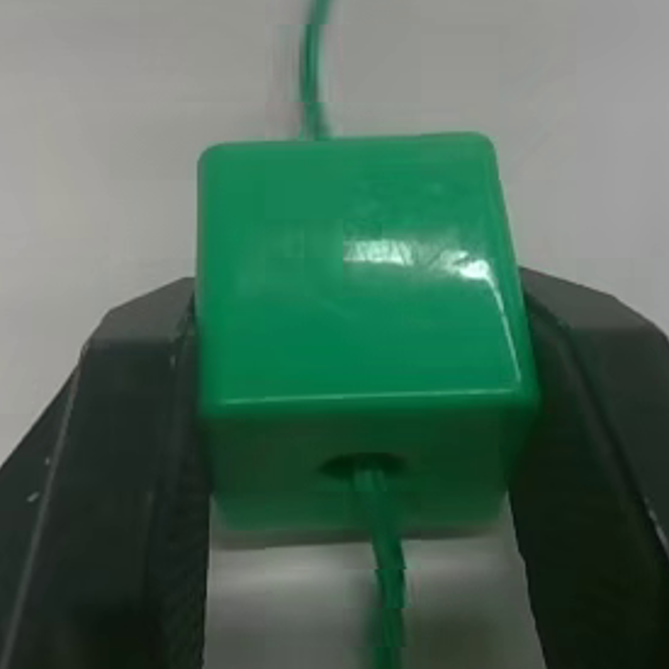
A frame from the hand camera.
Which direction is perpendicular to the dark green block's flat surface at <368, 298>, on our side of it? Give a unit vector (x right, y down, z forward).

x=0.01, y=-0.50, z=-0.87

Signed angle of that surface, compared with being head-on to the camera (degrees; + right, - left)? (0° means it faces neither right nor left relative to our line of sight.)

3

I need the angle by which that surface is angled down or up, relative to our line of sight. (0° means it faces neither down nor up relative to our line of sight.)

up by 32 deg

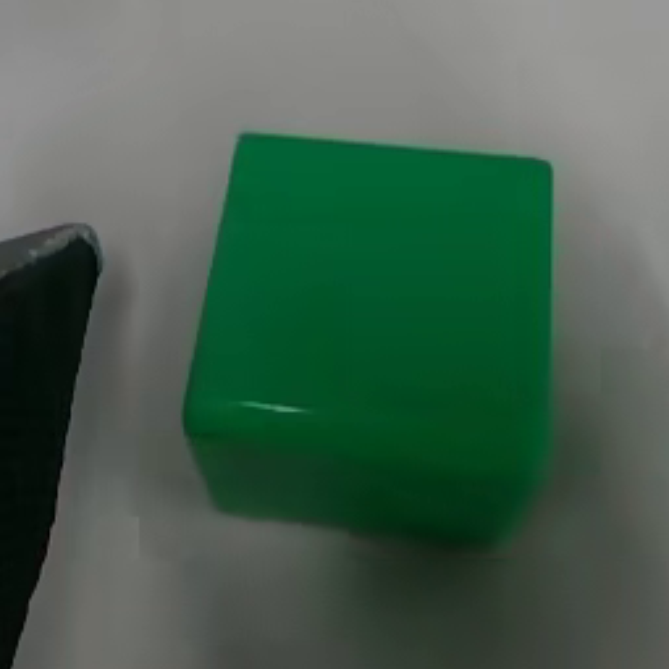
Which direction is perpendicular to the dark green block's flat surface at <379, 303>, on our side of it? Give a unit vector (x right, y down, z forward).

x=0.01, y=-0.40, z=-0.92

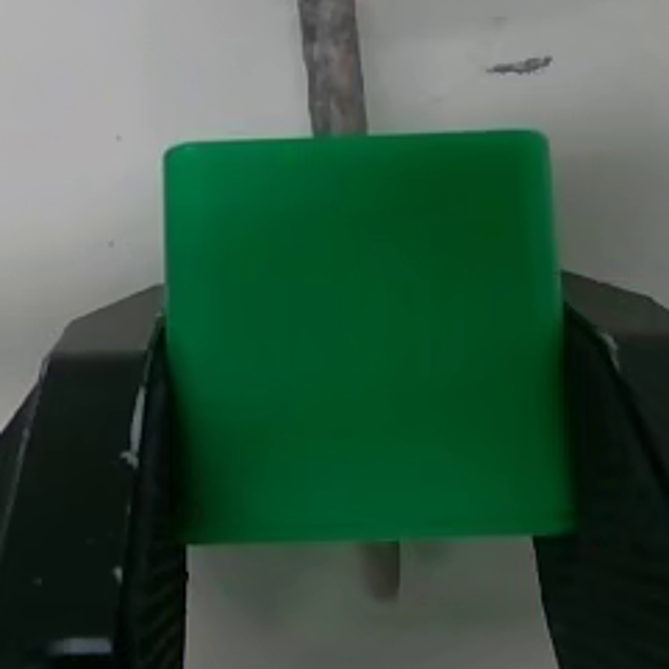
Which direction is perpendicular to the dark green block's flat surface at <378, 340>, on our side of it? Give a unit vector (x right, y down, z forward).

x=0.03, y=-0.07, z=-1.00

